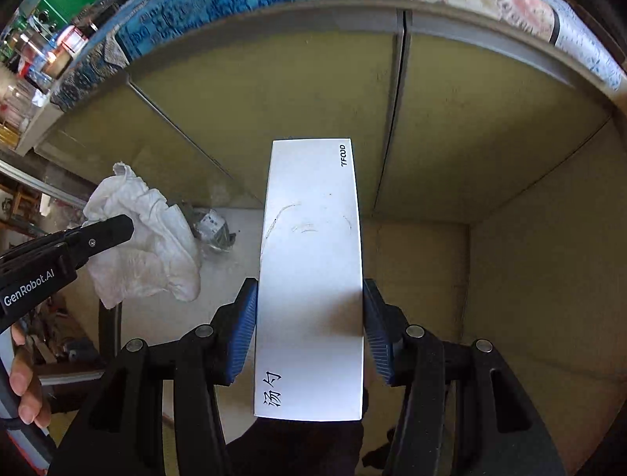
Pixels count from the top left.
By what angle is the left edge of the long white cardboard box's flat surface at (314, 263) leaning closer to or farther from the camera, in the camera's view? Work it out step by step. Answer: Normal (right, down, forward): x=0.02, y=-0.34, z=-0.94
Result: 1 degree closer to the camera
